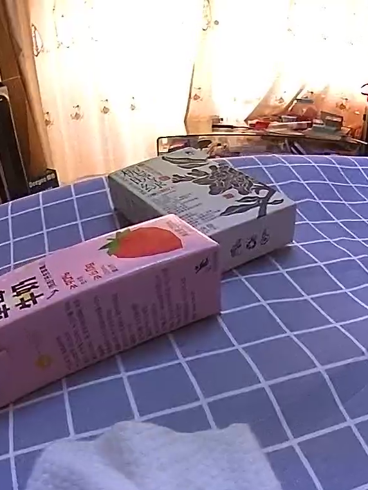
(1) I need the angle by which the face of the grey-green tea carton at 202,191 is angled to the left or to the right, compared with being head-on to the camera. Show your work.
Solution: Normal (right, down, forward): (-0.09, -0.81, -0.58)
Result: left by 6°
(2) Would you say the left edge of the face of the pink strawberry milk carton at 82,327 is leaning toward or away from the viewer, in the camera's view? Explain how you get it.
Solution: Normal (right, down, forward): (0.46, 0.33, -0.82)
Result: toward
